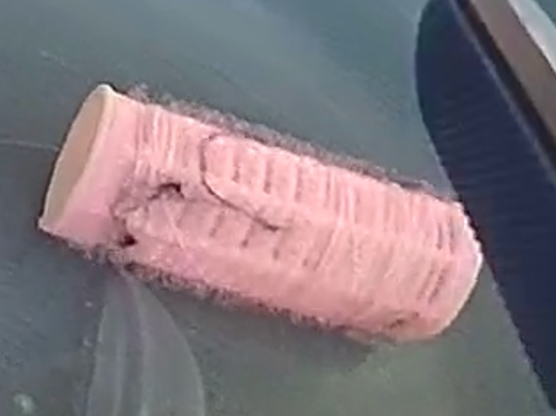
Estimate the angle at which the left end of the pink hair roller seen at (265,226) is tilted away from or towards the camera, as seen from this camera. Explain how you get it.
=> Ends: left (58,154); right (475,286)
Axis, right to left (right, down, forward): [-0.87, -0.30, -0.38]
Result: 23 deg towards
